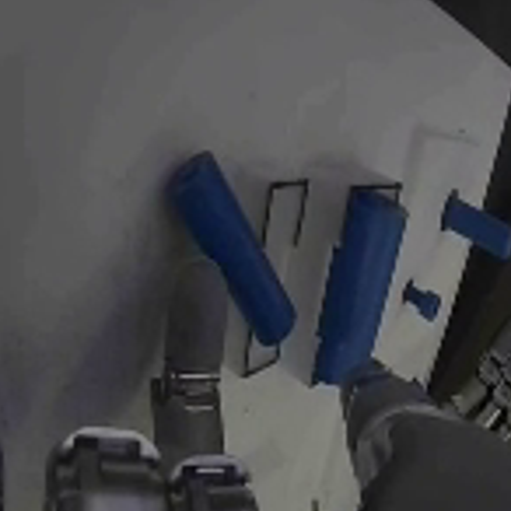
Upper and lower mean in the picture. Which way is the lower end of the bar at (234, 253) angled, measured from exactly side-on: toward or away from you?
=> away
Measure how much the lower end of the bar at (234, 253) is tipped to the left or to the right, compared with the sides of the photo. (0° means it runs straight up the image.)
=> right by 32 degrees
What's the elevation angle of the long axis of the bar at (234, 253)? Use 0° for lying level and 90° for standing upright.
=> 15 degrees
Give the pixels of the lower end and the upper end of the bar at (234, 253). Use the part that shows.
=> (286, 337) and (180, 168)
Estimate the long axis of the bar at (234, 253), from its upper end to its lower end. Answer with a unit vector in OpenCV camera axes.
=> (0.51, 0.69, 0.52)
